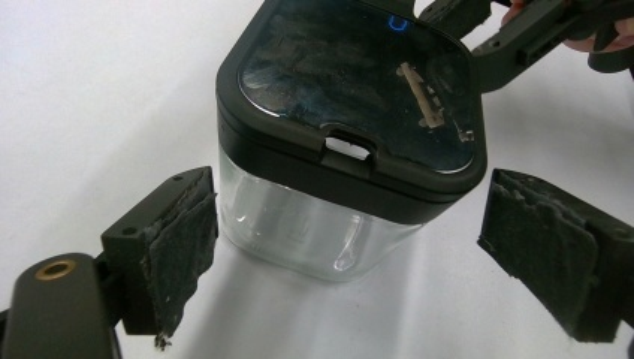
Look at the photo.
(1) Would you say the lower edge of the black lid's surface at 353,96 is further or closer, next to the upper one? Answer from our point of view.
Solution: closer
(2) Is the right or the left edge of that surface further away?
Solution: the right edge
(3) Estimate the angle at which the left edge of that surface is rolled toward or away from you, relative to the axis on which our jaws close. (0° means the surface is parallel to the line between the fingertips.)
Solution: 13° toward me
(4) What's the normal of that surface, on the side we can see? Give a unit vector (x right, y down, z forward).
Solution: x=0.22, y=-0.51, z=-0.83
